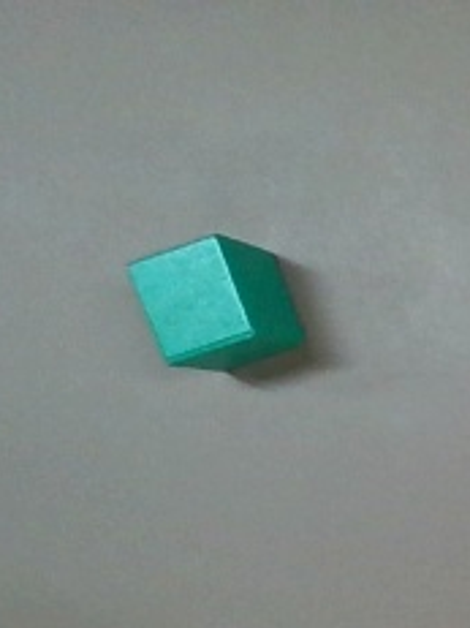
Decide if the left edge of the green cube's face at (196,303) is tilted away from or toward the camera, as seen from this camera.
away

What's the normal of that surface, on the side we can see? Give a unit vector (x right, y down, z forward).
(-0.50, -0.07, -0.86)

